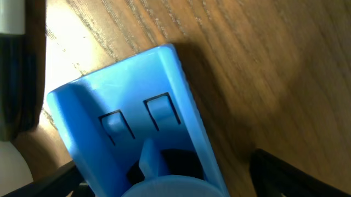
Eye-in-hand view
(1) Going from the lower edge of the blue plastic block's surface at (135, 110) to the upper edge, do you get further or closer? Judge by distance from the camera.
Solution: closer
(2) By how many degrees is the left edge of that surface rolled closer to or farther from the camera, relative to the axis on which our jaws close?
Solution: 0°
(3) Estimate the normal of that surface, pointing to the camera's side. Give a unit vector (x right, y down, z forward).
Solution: x=0.00, y=0.36, z=-0.93
